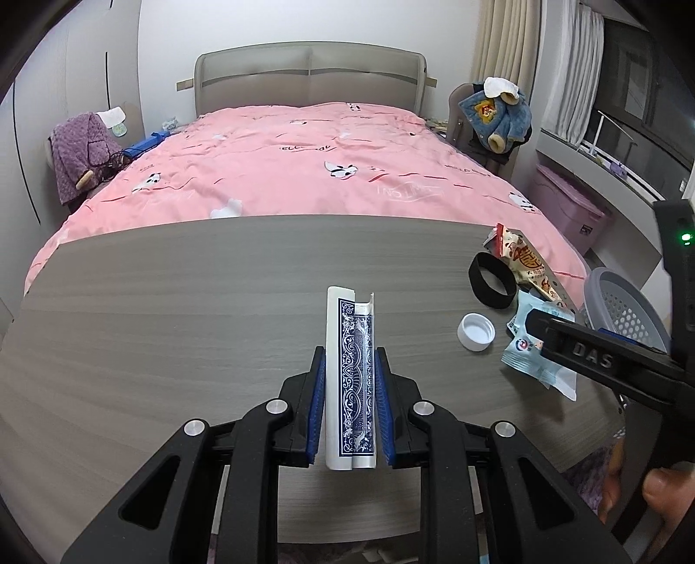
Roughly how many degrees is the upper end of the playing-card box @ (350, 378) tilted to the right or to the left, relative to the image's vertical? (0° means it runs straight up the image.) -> To the left by 1 deg.
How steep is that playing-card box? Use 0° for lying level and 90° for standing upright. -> 10 deg.
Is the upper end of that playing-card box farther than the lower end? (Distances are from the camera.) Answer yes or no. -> Yes.
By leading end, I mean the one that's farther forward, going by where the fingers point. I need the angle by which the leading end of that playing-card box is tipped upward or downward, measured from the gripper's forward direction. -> Upward by 42 deg.
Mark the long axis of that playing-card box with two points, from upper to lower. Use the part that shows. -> (349, 286) and (351, 470)
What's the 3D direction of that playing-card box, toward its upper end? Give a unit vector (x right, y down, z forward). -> [-0.01, -0.81, 0.58]
